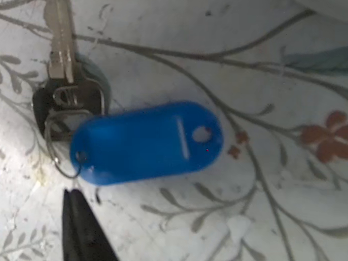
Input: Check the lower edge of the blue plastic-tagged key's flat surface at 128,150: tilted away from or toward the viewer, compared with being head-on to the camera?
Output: Away
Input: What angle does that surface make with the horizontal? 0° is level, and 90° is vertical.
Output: 2 deg
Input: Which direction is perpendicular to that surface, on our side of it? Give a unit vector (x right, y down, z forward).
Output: (0.20, 0.38, -0.90)
